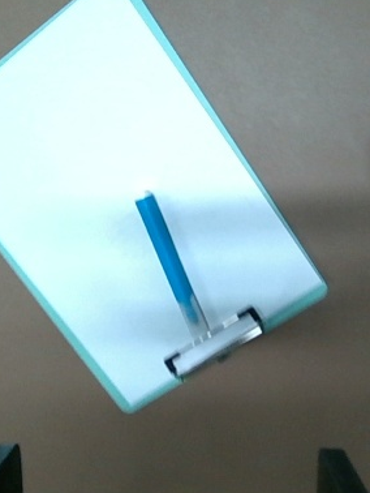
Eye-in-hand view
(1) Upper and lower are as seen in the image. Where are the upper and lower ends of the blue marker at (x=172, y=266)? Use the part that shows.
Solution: (x=142, y=195) and (x=202, y=337)
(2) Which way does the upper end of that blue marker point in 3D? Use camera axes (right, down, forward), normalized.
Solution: [-0.37, -0.90, -0.23]
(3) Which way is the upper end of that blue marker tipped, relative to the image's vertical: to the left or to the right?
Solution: To the left.
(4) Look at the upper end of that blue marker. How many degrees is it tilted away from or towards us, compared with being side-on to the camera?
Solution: 15° towards us.
